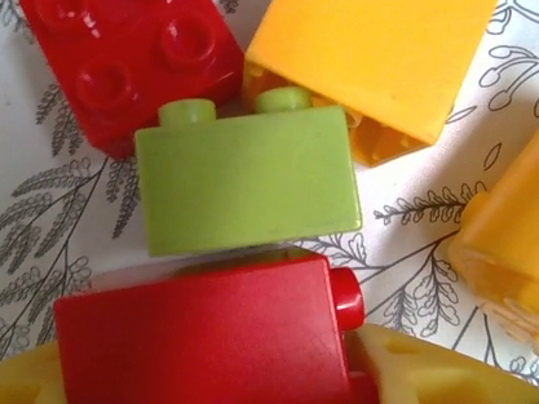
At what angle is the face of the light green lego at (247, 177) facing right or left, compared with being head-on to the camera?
Right by 2 degrees
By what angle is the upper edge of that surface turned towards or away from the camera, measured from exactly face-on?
Away by 6 degrees
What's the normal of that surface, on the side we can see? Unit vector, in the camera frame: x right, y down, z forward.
(0.08, -0.06, -1.00)
